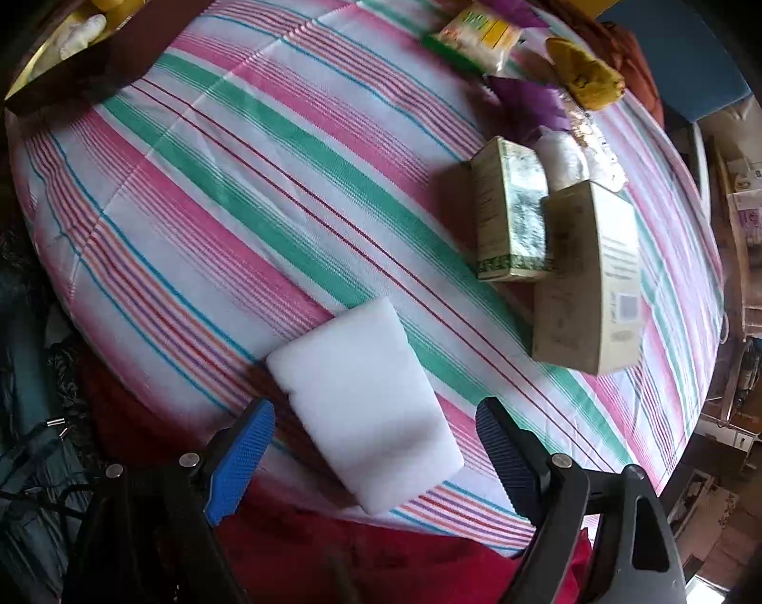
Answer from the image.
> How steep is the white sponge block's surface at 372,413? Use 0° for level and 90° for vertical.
4°
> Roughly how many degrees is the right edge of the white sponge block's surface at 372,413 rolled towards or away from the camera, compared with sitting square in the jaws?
10° away
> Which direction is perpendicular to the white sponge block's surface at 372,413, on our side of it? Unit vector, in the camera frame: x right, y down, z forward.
(0.19, -0.06, -0.98)
